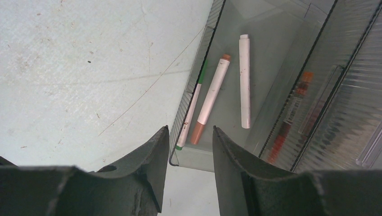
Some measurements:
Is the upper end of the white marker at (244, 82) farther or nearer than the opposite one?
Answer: Nearer.
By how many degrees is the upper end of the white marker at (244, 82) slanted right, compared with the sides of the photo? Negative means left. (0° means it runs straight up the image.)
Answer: -1
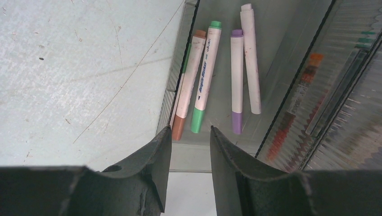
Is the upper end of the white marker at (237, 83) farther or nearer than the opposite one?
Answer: Nearer.
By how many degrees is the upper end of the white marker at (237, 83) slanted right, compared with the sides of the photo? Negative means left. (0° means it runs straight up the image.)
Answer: 0
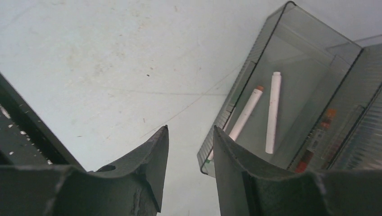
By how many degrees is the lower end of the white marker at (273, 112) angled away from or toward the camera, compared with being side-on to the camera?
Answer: Away from the camera by 6°.
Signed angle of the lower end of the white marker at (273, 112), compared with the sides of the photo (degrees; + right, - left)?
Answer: -6
